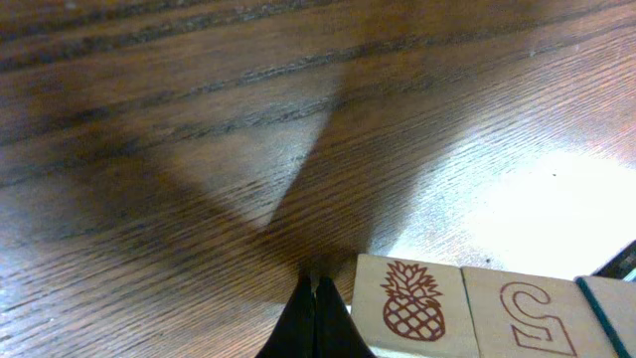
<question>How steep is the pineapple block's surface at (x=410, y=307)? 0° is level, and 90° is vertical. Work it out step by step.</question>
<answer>Normal (right, down, forward): x=-0.03, y=-0.81, z=-0.59
Up: x=0.50, y=0.46, z=-0.74
Result: 87°</answer>
